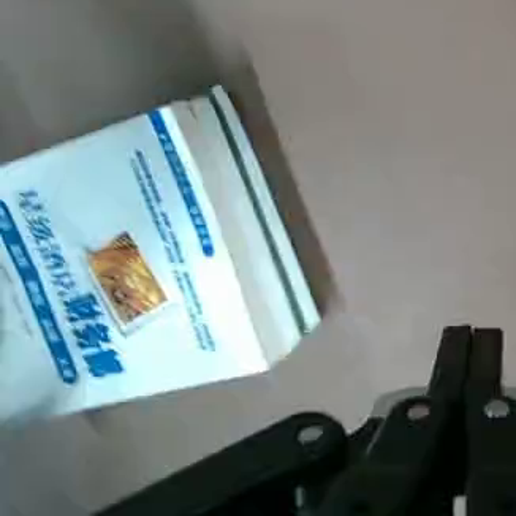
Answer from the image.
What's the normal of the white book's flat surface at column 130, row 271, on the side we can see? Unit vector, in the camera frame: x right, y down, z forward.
(-0.52, 0.30, -0.80)
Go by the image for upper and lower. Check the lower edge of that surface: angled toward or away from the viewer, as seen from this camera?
away
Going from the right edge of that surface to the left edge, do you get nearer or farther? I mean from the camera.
farther
